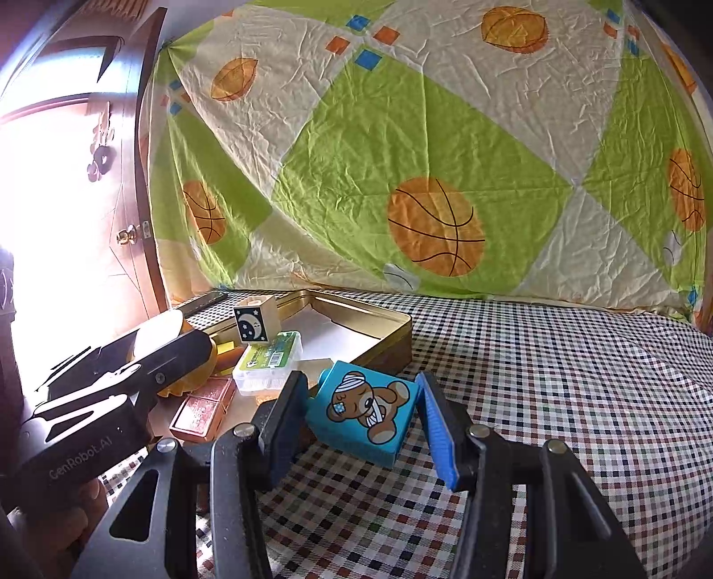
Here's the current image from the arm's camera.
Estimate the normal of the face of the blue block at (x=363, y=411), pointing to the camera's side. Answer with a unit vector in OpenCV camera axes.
x=-0.09, y=-0.75, z=-0.66
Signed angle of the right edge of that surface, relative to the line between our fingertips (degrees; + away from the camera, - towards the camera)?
-5
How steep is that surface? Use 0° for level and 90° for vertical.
22°
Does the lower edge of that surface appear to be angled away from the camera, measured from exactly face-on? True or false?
false
